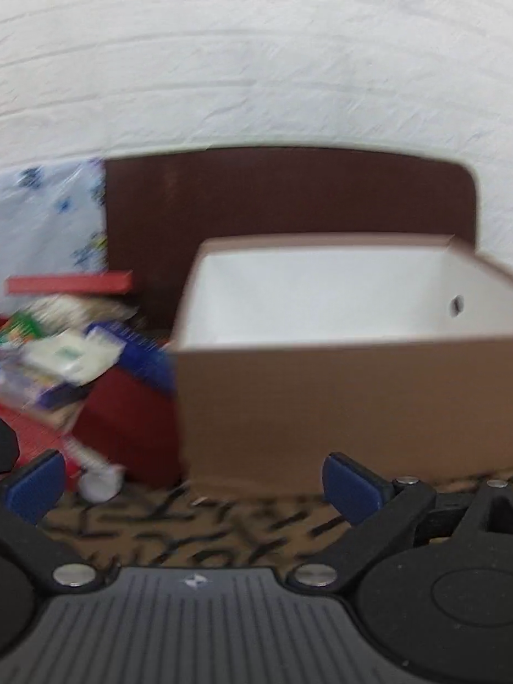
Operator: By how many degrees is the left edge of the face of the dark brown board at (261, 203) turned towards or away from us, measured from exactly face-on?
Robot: towards by 7 deg
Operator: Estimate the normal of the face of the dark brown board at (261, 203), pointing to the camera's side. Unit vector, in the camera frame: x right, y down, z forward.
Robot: [0.10, 0.34, -0.94]
